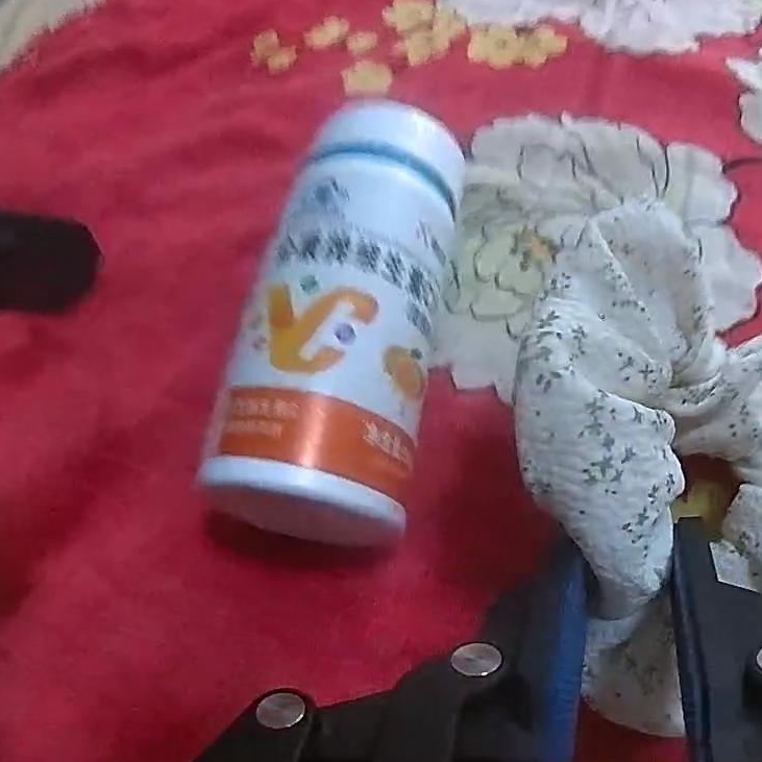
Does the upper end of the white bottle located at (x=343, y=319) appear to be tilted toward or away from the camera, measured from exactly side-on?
Away.
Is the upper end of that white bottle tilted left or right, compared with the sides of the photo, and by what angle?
Right by 14°.
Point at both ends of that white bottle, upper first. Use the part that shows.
(x=409, y=106) and (x=301, y=538)
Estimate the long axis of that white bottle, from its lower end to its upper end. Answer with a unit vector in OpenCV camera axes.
x=0.18, y=-0.90, z=0.39
